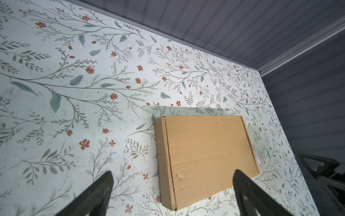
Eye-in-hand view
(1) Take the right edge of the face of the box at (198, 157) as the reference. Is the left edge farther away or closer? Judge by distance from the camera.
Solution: closer
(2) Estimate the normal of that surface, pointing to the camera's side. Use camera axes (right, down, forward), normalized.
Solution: x=0.46, y=-0.36, z=-0.81
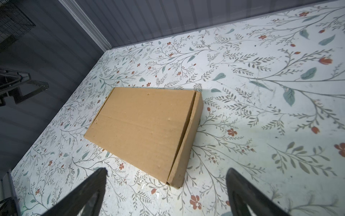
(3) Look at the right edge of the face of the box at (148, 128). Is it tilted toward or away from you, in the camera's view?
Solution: toward me
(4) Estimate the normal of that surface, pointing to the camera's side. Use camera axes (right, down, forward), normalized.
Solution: x=-0.39, y=-0.50, z=-0.77
